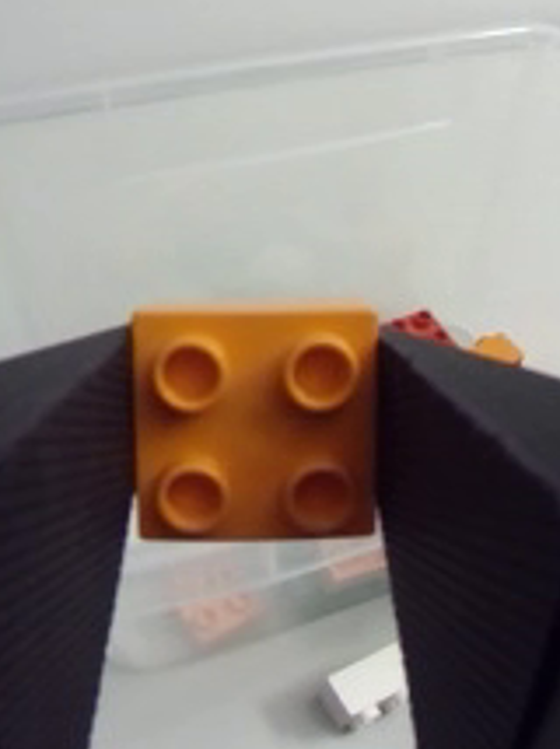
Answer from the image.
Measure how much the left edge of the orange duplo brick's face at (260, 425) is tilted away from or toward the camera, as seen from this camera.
toward the camera by 1°
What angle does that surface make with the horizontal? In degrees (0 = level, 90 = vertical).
47°
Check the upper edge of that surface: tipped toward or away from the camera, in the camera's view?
toward the camera
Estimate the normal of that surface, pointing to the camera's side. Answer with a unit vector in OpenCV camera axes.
[0.04, 0.19, -0.98]
